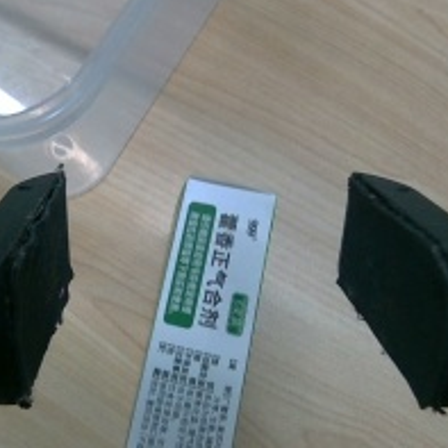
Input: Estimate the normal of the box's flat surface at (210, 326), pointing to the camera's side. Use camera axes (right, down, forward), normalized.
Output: x=0.16, y=-0.19, z=-0.97
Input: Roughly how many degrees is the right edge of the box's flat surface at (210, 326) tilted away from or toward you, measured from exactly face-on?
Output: away by 8°
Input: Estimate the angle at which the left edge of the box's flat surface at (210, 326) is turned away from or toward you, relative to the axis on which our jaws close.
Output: toward by 2°
